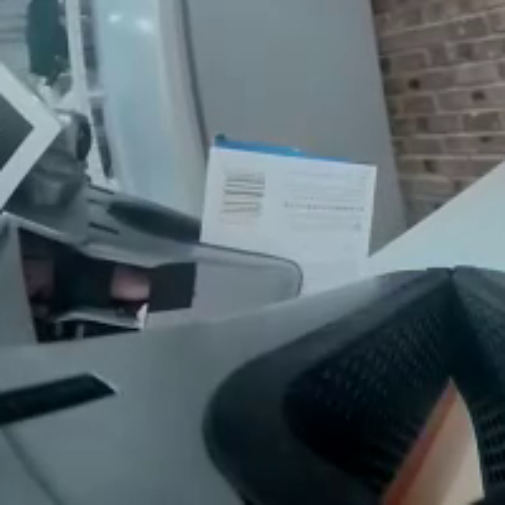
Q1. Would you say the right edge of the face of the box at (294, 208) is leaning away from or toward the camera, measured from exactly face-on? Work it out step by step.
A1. Normal (right, down, forward): (0.09, 0.27, -0.96)
Result: Away.

